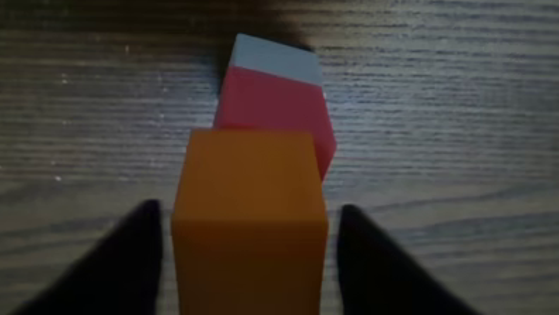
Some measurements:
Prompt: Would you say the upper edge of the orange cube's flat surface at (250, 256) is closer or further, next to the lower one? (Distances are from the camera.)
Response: Closer

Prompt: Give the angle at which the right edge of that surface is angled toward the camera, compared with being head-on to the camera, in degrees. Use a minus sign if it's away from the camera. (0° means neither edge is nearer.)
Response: -1

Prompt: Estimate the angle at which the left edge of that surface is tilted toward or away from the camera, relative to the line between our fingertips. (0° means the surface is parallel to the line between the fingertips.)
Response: Toward the camera by 4 degrees

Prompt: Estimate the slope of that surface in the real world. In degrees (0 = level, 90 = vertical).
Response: 8 degrees

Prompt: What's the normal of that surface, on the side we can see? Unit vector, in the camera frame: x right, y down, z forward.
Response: [0.07, 0.47, -0.88]

